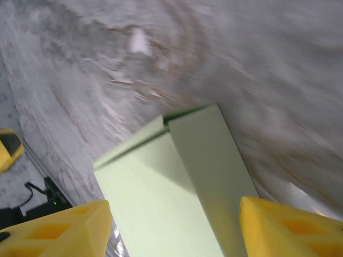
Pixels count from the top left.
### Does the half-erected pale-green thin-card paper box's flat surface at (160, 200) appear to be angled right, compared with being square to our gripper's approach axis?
no

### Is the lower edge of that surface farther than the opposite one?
yes

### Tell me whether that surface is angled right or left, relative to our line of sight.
left

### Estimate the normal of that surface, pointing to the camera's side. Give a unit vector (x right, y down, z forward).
(-0.68, 0.26, -0.69)

